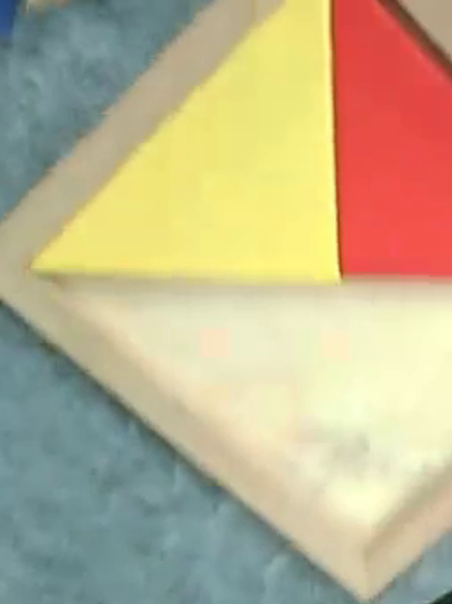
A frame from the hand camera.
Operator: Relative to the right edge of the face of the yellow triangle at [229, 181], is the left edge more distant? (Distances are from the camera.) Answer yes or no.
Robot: yes
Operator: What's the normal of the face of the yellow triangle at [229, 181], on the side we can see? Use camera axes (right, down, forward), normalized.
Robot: x=-0.34, y=0.12, z=-0.93
